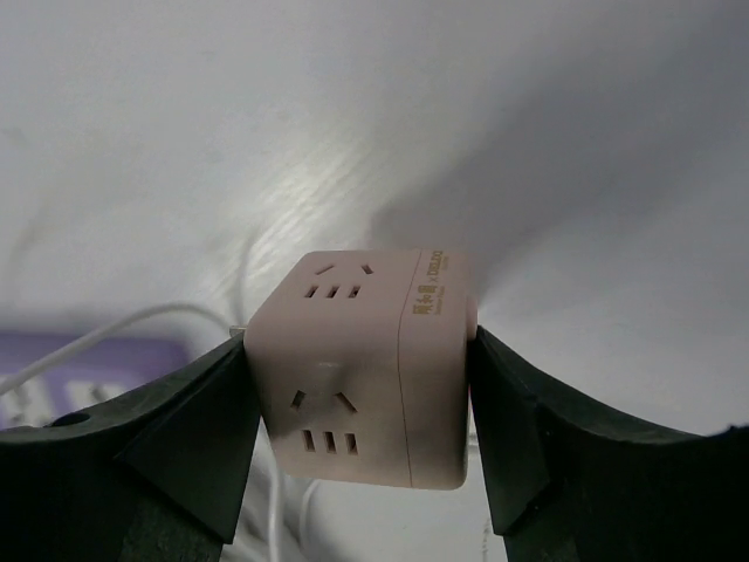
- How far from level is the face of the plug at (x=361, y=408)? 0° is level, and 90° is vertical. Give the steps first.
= Normal (right, down, forward): (-0.19, 0.47, -0.86)
Up: (-0.22, 0.37, -0.90)
Result: 7 degrees
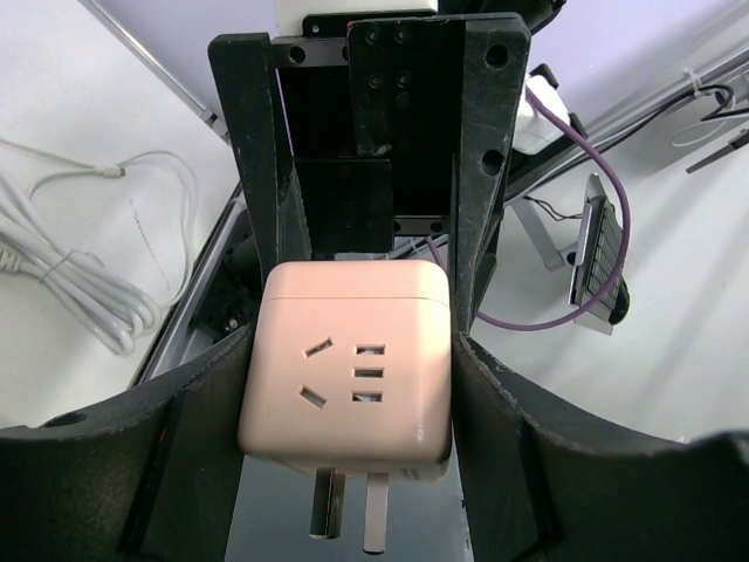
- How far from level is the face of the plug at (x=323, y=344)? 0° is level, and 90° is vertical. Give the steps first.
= Normal (right, down, forward): (-0.11, -0.52, -0.85)
Up: (0.78, -0.45, -0.43)
Result: 60 degrees
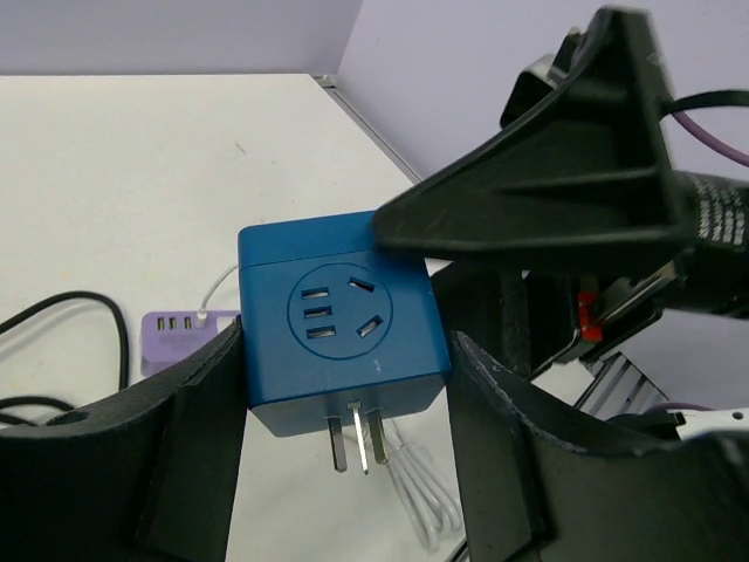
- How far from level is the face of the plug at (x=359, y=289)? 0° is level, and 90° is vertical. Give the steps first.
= Normal (right, down, forward): (0.03, -0.48, -0.88)
Up: (0.40, -0.60, -0.69)
Result: 25 degrees
